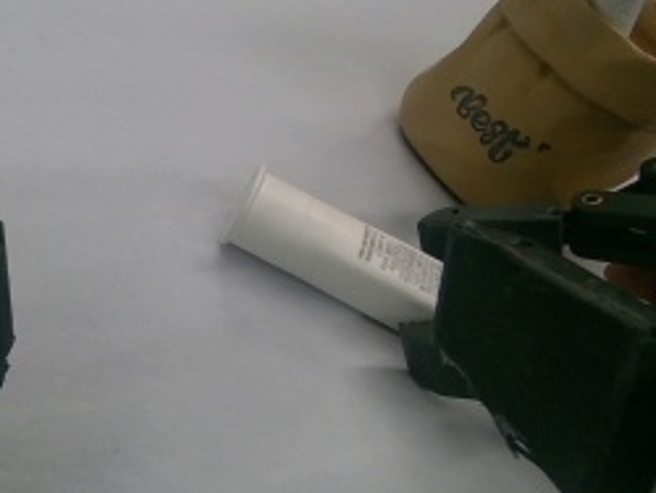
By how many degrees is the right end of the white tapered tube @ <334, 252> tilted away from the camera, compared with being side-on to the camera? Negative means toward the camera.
15
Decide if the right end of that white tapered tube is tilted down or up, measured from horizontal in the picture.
down
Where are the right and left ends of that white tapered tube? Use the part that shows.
<436, 307> and <241, 202>
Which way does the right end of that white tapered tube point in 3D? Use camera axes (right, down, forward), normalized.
x=0.85, y=0.47, z=0.23
